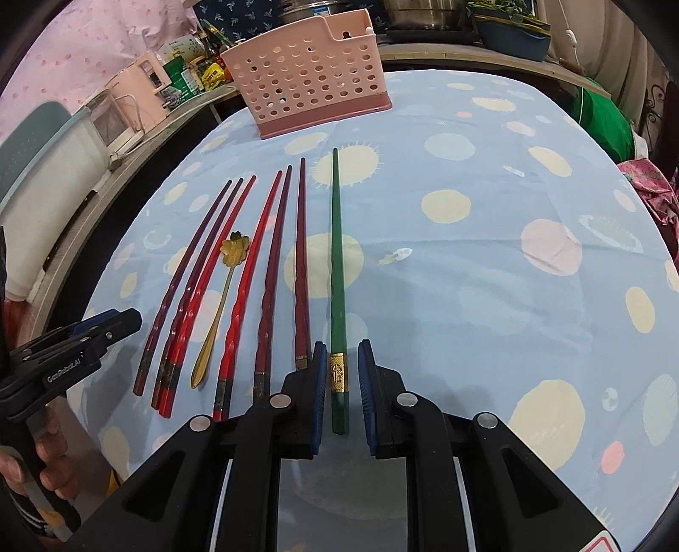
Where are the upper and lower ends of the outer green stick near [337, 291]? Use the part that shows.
[335, 148] and [340, 434]
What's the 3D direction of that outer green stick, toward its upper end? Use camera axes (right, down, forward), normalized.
(-0.02, -0.82, 0.58)
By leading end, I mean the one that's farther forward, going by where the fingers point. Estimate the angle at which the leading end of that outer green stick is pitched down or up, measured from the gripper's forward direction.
Up by 42°
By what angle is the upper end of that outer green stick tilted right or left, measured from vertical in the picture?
Left by 1°
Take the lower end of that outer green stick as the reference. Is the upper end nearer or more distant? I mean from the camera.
More distant
